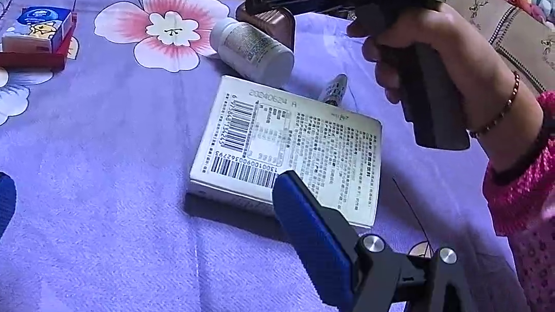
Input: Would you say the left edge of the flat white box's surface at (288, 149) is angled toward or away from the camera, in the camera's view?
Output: toward the camera
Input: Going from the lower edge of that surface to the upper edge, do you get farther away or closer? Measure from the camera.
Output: farther away
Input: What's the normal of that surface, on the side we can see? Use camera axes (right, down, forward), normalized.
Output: (0.28, -0.33, -0.90)
